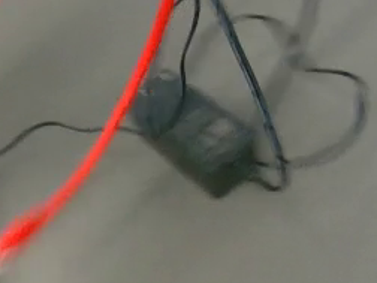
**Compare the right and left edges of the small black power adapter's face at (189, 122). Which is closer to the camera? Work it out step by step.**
Normal (right, down, forward): [-0.15, -0.43, -0.89]
Result: the right edge

